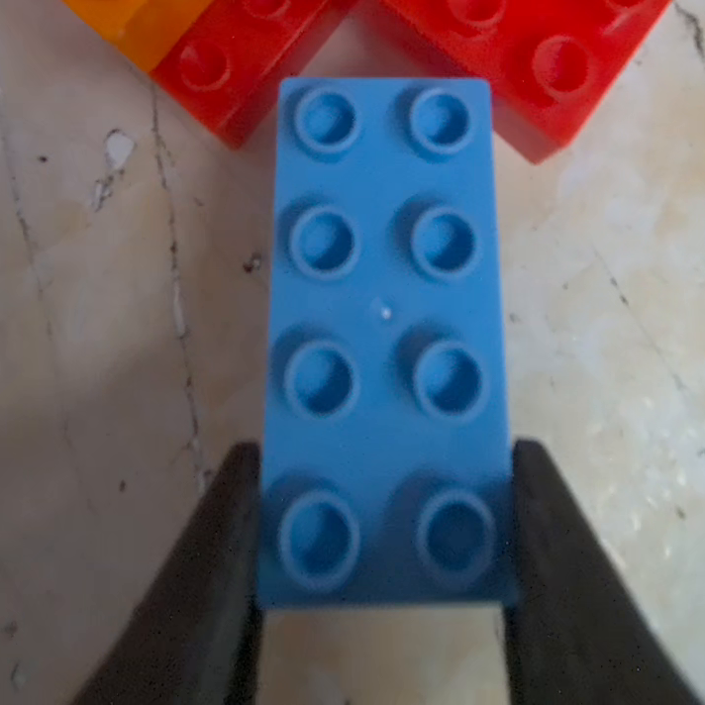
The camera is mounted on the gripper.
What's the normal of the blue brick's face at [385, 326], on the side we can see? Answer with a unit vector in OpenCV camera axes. [-0.02, -0.01, -1.00]
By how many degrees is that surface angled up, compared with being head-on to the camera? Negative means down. 2
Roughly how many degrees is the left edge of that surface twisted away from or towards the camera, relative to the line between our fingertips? Towards by 1 degree.
